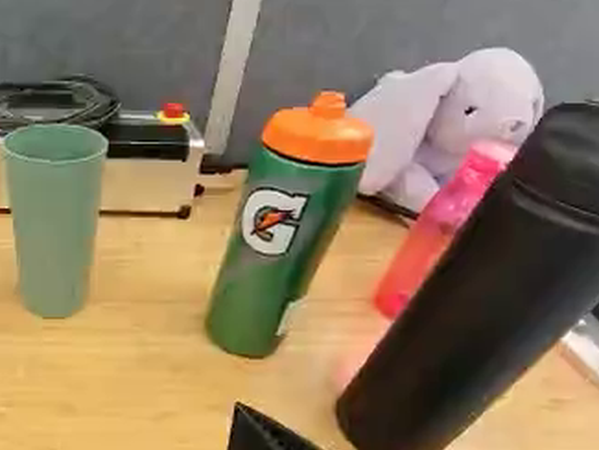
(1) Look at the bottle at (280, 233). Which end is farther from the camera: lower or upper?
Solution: lower
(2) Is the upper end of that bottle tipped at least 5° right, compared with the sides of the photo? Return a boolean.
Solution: true
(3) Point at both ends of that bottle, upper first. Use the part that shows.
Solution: (334, 92) and (233, 353)
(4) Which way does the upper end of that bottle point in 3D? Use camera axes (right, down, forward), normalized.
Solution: (0.29, -0.87, -0.40)
